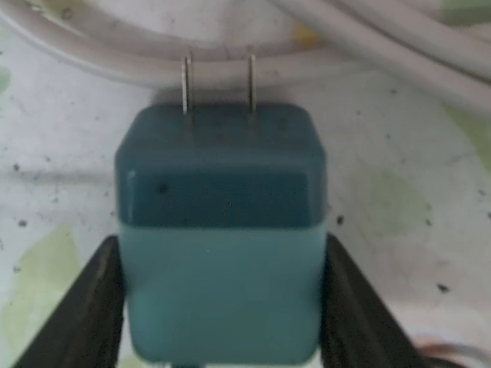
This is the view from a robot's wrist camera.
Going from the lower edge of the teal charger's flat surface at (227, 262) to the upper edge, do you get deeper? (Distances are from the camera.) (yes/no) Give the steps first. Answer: Normal (right, down, forward): (0.02, 0.51, -0.86)
Result: no
